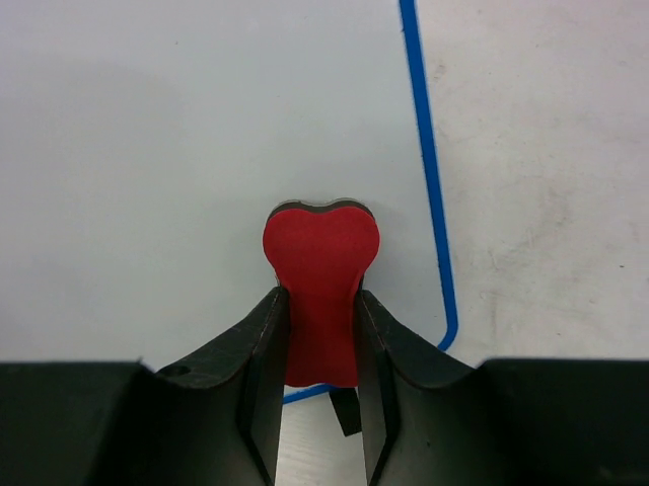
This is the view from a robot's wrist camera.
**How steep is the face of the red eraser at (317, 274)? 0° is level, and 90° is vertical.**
30 degrees

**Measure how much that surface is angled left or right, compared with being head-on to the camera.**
Right by 2 degrees

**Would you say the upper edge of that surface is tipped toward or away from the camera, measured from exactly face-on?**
Toward the camera

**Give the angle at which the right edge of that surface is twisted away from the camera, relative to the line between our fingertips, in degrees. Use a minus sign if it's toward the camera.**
3

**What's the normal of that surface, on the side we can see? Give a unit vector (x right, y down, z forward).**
(0.06, 0.30, -0.95)

